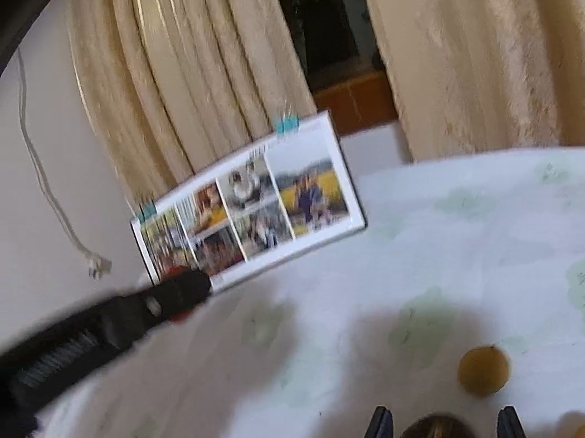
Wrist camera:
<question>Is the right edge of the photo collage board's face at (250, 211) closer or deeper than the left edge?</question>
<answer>Closer.</answer>
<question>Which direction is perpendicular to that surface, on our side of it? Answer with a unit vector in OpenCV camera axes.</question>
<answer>(-0.23, 0.09, -0.97)</answer>
